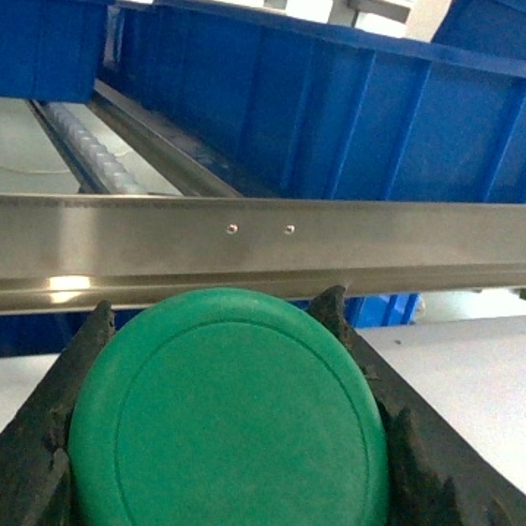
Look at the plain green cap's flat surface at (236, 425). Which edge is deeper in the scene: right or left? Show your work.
Normal (right, down, forward): [0.19, -0.29, -0.94]
Result: The right edge
